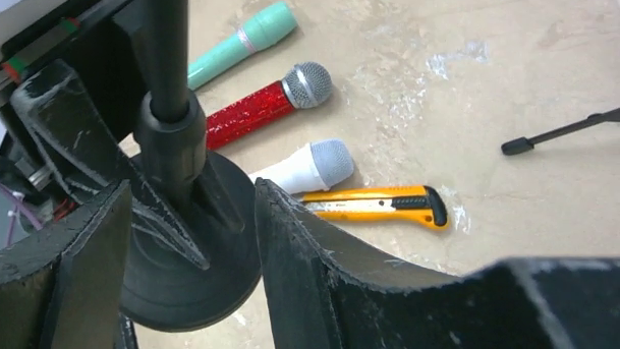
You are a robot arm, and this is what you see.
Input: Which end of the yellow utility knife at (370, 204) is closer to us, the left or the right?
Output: right
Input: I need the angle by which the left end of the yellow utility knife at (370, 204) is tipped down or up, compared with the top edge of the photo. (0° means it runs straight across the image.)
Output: down by 1°
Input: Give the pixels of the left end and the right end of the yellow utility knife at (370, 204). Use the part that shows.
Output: (301, 205) and (447, 204)
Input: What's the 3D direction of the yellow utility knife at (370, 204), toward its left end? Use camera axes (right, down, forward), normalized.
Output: [-0.95, 0.06, 0.30]
